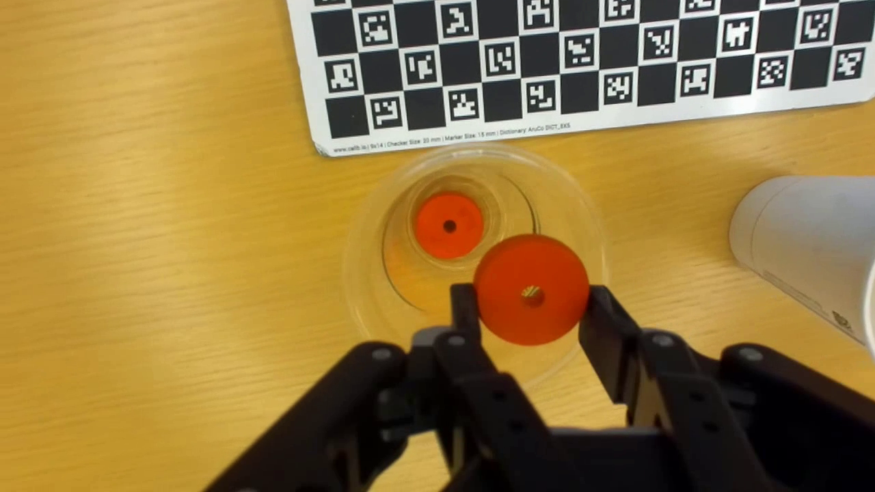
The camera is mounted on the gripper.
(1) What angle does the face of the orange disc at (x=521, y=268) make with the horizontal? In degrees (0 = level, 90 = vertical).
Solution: 4 degrees.
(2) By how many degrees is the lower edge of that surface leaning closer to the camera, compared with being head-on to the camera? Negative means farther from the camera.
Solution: -14
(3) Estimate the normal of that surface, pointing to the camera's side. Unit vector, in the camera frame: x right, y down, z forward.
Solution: [0.00, 0.20, -0.98]
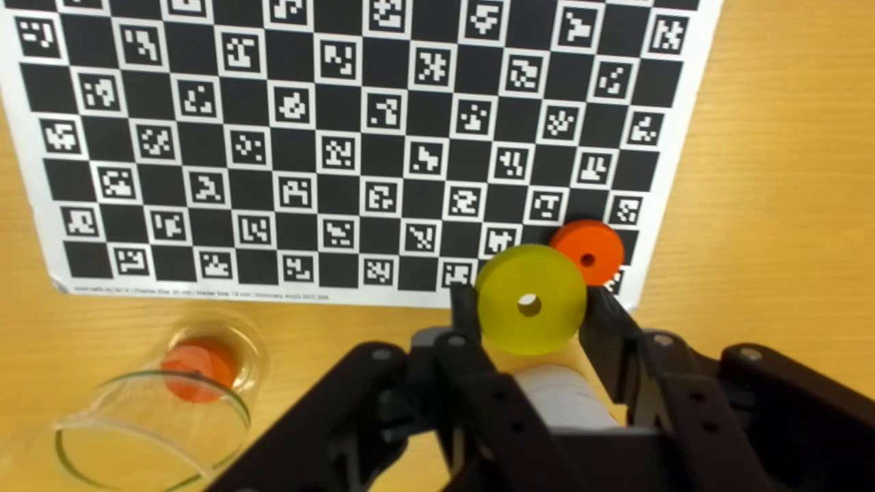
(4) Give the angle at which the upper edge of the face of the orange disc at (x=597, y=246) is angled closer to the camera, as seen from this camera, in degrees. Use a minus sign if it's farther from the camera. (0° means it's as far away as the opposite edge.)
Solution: 23
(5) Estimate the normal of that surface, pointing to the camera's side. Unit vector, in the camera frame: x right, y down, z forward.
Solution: [0.06, 0.36, -0.93]
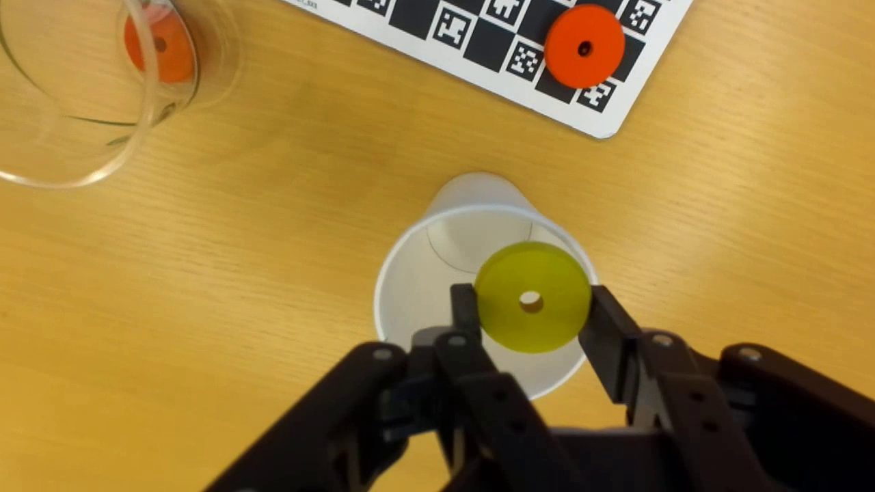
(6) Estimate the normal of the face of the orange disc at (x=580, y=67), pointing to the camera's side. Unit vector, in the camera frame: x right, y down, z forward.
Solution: [-0.06, 0.41, -0.91]
